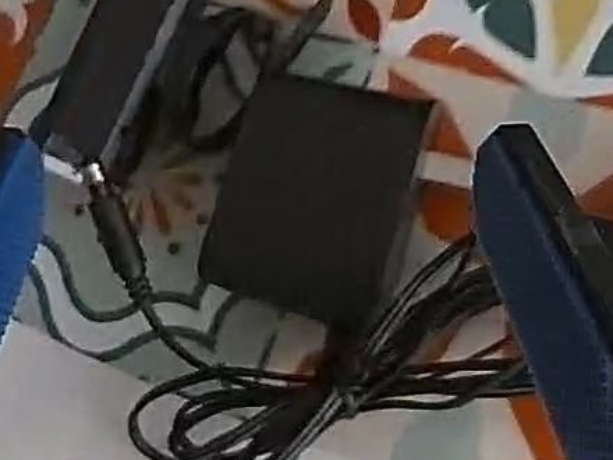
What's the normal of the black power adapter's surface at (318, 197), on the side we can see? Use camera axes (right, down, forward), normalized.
x=-0.22, y=-0.10, z=-0.97

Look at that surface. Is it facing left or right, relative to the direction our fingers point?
left

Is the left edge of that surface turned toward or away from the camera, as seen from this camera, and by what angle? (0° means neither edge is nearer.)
away from the camera by 12°

